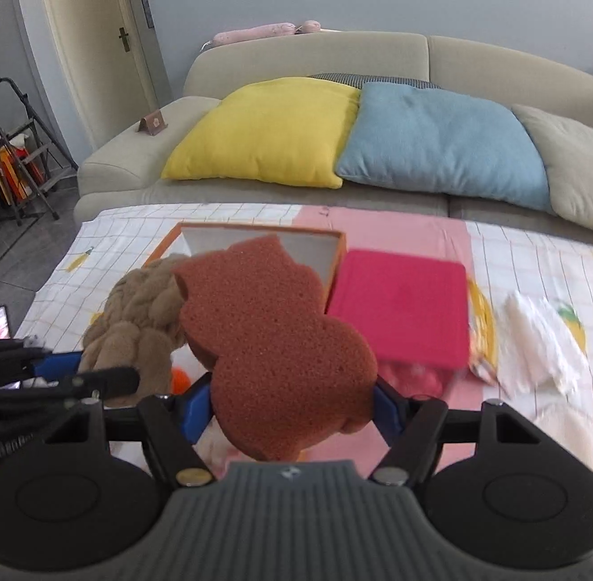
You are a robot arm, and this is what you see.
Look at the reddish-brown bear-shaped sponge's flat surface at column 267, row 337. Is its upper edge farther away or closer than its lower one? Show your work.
Normal (right, down, forward): (0.01, -0.65, -0.76)
Result: Farther away

